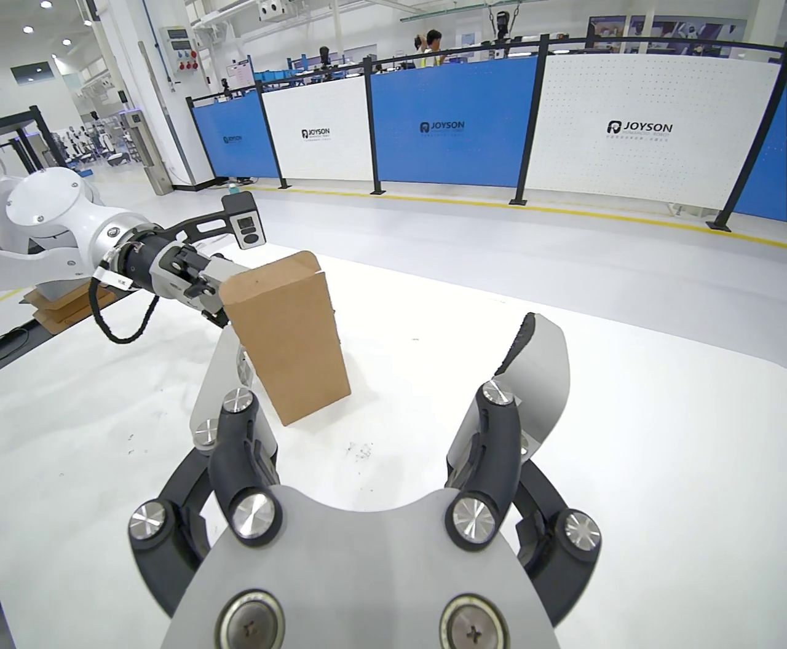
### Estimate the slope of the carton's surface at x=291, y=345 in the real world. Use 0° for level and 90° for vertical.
87°

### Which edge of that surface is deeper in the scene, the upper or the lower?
lower

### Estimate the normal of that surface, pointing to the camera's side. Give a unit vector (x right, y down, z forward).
[0.50, 0.56, -0.66]

